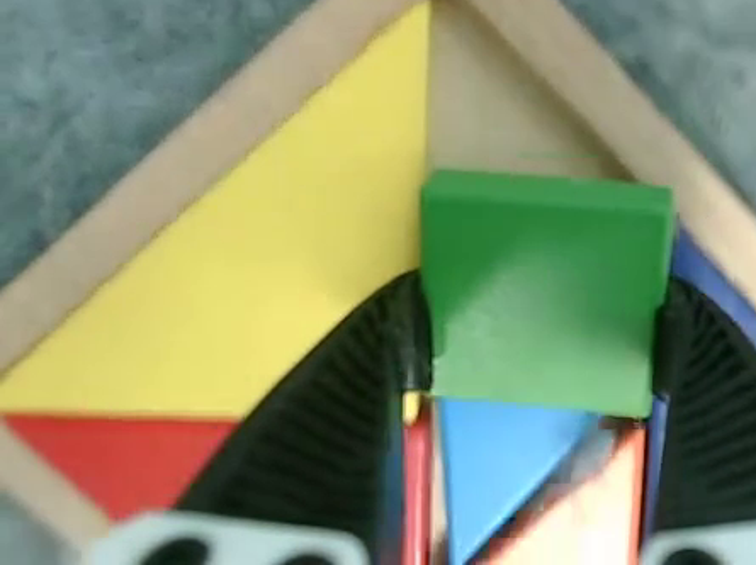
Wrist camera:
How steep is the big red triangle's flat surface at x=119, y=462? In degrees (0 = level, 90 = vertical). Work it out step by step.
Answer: Normal (right, down, forward): [-0.20, 0.29, -0.94]
Up: [-0.19, 0.27, -0.94]
Result: 1°
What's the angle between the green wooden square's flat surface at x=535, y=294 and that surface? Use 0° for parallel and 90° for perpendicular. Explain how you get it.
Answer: Normal (right, down, forward): [-0.31, 0.45, -0.84]
Other normal: [-0.20, 0.29, -0.94]
Result: 13°
